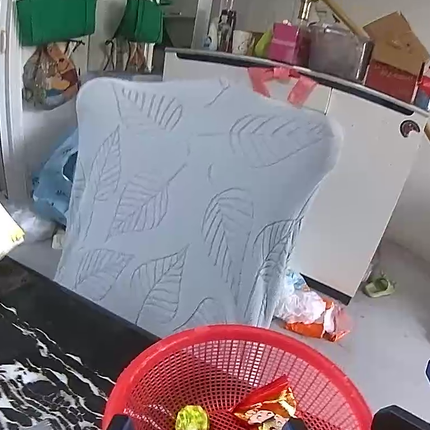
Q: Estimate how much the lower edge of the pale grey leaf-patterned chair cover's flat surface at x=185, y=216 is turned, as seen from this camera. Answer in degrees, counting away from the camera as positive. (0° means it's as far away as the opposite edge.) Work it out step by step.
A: Normal (right, down, forward): [-0.29, -0.05, -0.96]
Result: -2
